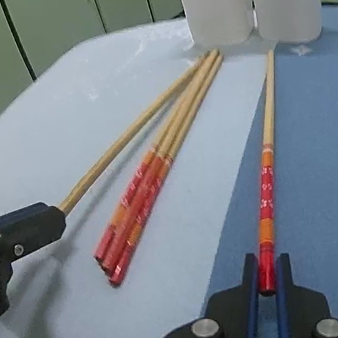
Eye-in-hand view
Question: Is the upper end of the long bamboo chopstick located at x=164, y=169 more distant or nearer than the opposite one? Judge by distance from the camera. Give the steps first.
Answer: Ends: upper x=223, y=56; lower x=115, y=286
Axis, lower to upper (right, down, forward): [0.33, -0.70, 0.64]
Result: More distant.

